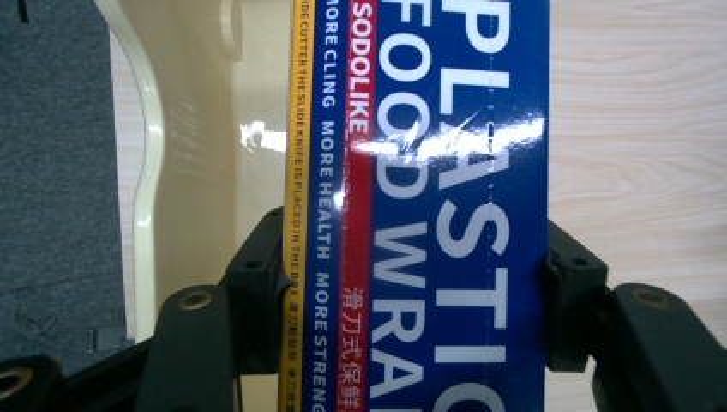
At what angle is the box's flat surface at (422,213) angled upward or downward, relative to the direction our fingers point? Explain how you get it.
Normal (right, down, forward): (0.03, -0.06, -1.00)
Fingers: (0.00, -0.30, 0.95)
Result: 21 degrees up.
